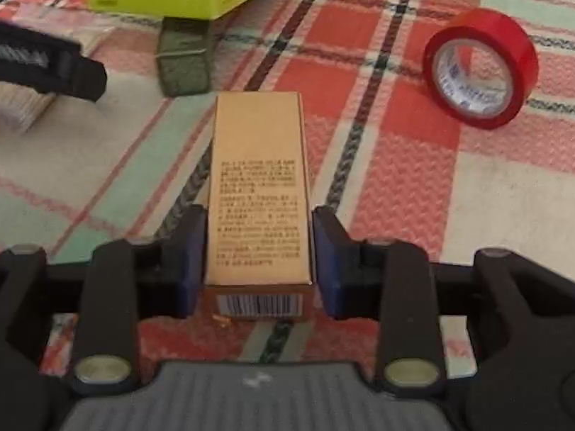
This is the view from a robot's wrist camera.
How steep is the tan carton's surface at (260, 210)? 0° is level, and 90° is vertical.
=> 2°
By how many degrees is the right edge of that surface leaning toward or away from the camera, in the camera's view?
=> 4° toward the camera
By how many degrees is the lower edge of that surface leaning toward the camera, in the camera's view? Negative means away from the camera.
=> 34
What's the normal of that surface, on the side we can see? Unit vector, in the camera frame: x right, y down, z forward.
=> [-0.01, -0.55, -0.84]
